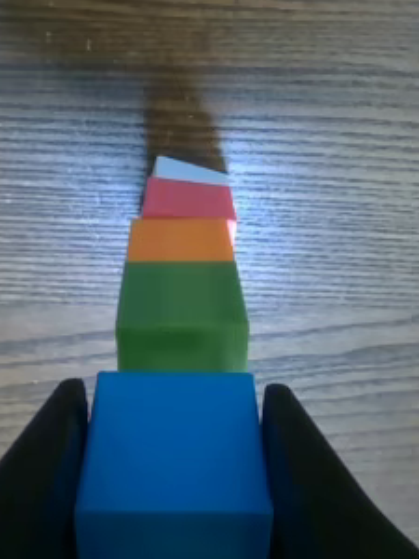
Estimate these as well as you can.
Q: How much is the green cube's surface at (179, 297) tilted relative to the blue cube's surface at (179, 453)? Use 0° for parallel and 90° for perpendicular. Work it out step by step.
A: Normal (right, down, forward): x=0.02, y=-0.82, z=-0.57
Other normal: x=0.04, y=-0.78, z=-0.63
Result: 4°
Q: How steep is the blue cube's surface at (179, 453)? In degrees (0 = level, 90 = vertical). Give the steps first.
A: Normal (right, down, forward): x=0.04, y=-0.78, z=-0.63
Up: x=0.05, y=0.47, z=-0.88
Result: 79°
